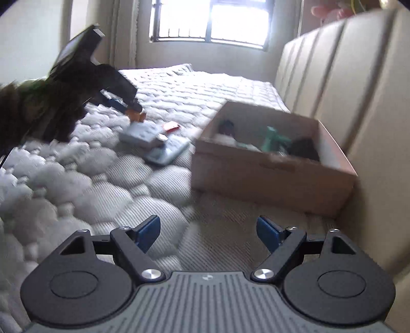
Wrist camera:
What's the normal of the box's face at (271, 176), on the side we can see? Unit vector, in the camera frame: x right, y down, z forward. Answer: (-0.26, 0.52, -0.81)
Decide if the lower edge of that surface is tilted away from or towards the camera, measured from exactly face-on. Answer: away from the camera
